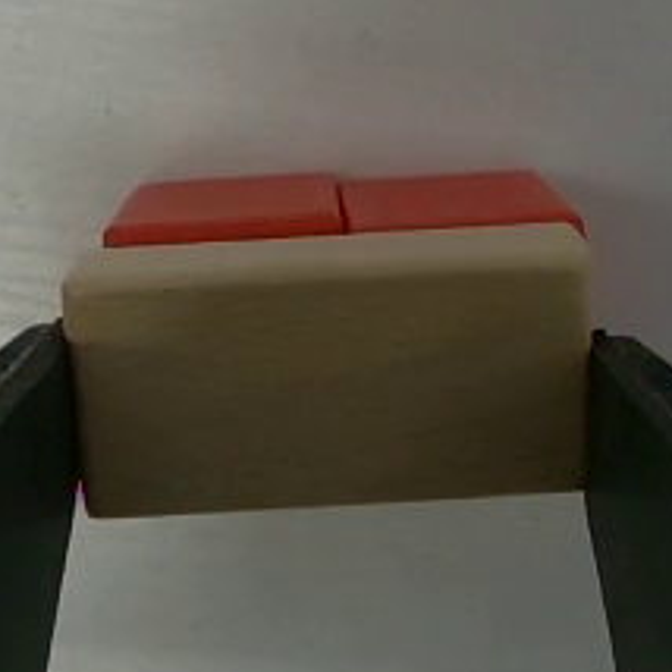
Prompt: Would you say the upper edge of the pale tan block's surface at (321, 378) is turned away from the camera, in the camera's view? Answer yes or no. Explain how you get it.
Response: Normal (right, down, forward): x=0.03, y=0.37, z=-0.93
Result: no

